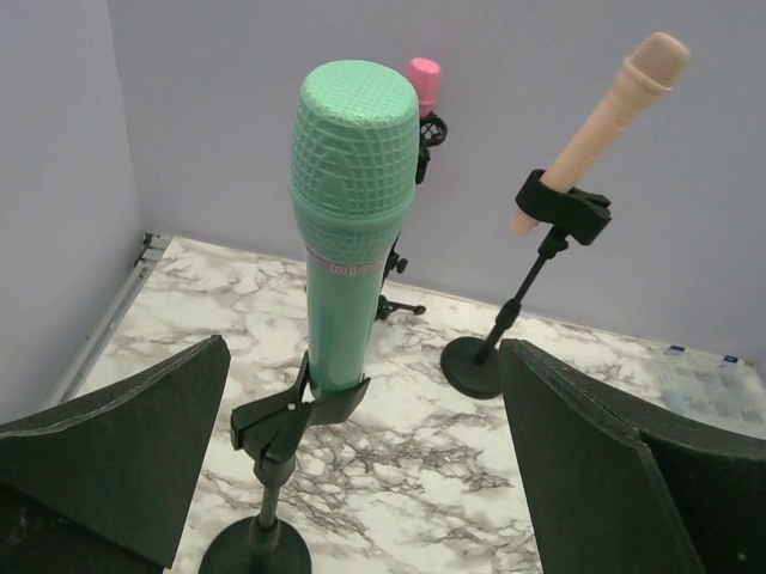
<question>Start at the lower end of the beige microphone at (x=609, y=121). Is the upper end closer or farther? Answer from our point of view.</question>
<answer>closer</answer>
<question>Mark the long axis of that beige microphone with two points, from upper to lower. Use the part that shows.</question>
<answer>(x=679, y=41) and (x=550, y=187)</answer>
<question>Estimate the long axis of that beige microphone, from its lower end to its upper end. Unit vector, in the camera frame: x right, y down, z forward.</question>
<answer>x=0.39, y=-0.57, z=-0.72</answer>
